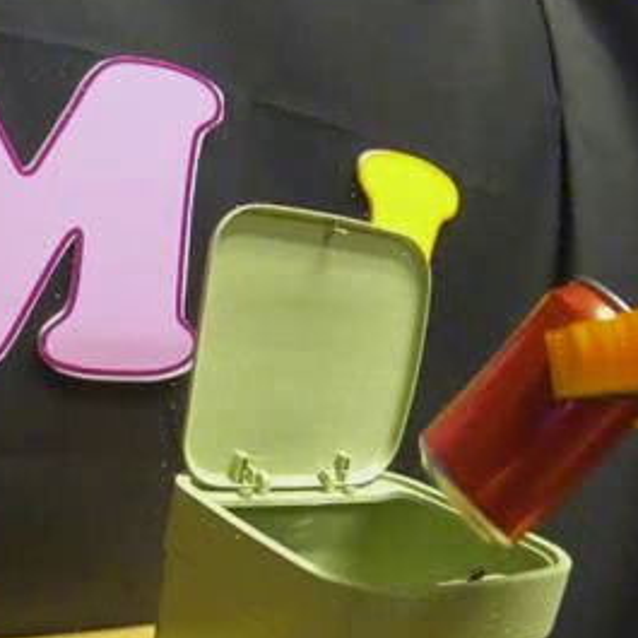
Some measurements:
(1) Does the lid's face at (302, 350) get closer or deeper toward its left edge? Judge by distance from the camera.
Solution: Closer
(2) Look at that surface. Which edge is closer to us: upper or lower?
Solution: The upper edge
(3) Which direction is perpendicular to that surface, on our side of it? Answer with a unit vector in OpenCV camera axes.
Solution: (0.65, 0.14, -0.75)
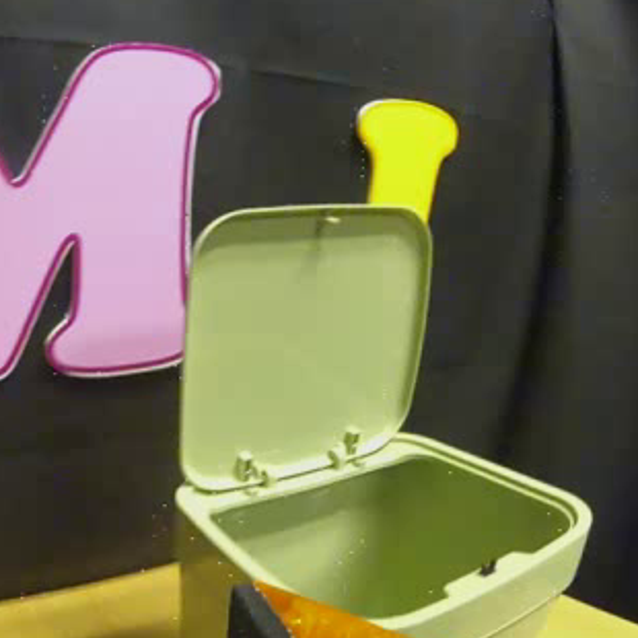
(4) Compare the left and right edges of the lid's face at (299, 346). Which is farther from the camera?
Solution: The right edge
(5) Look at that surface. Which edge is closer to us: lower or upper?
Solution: The upper edge
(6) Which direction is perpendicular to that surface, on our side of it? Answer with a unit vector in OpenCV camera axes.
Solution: (0.63, 0.21, -0.75)
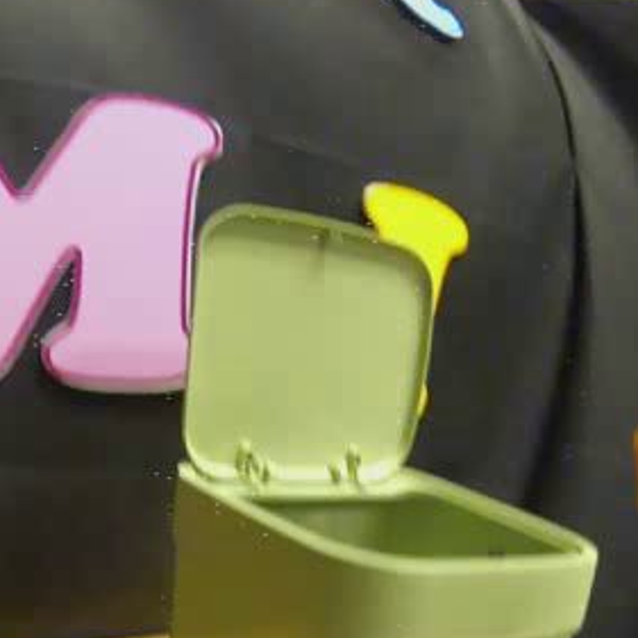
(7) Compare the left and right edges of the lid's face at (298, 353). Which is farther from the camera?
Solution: The right edge
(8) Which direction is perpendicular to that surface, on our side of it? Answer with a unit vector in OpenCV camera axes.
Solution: (0.62, 0.04, -0.78)
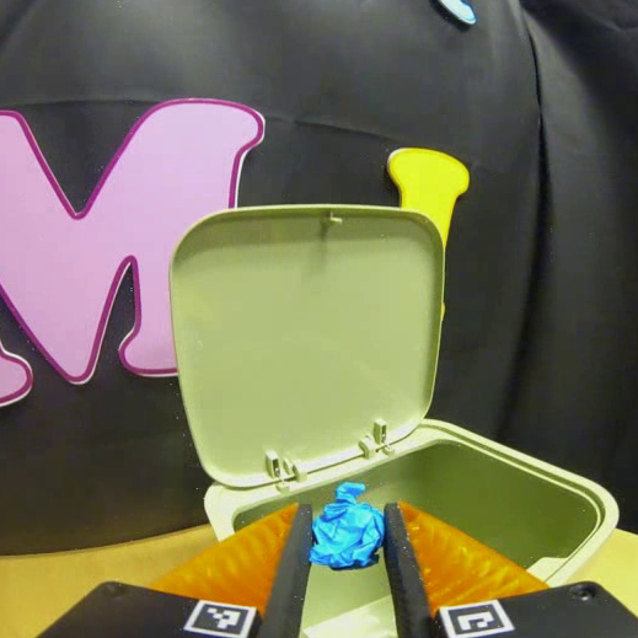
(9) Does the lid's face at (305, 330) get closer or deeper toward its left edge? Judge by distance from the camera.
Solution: Closer
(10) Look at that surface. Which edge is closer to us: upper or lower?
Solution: The upper edge
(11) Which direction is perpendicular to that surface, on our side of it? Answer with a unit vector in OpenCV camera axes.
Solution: (0.50, 0.18, -0.85)
